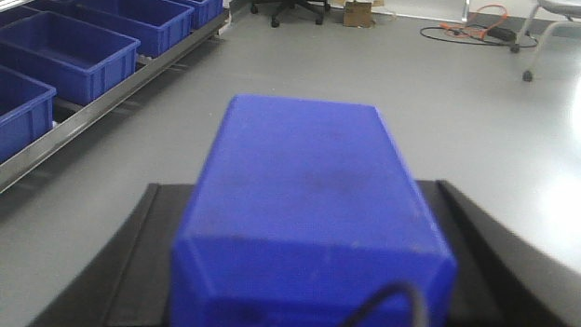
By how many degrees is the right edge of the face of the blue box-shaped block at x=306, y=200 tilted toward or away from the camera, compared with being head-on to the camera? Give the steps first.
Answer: Normal (right, down, forward): (0.03, -0.83, -0.55)
Result: Away by 5°
